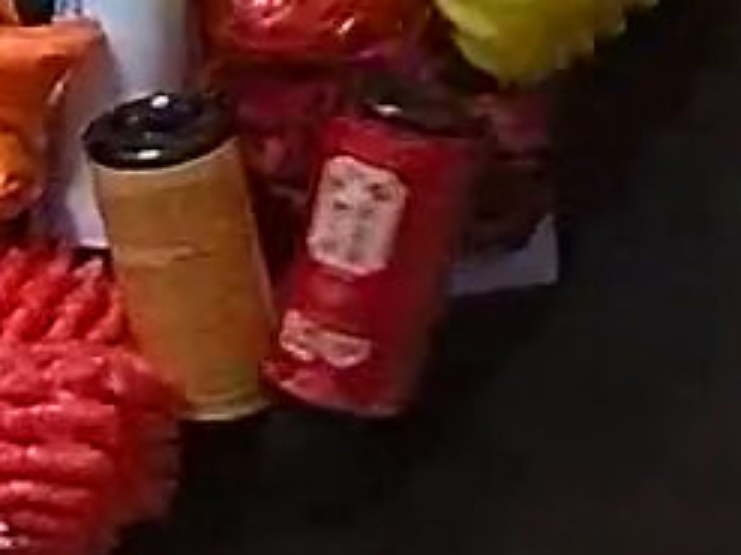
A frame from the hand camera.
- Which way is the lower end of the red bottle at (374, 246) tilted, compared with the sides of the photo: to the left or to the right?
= To the left.
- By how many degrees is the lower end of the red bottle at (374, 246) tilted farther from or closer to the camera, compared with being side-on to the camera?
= 13° farther from the camera.
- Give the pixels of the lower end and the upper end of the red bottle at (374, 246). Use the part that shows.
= (332, 412) and (416, 78)
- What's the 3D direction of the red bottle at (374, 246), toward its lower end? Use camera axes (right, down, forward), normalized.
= x=-0.23, y=0.94, z=0.24
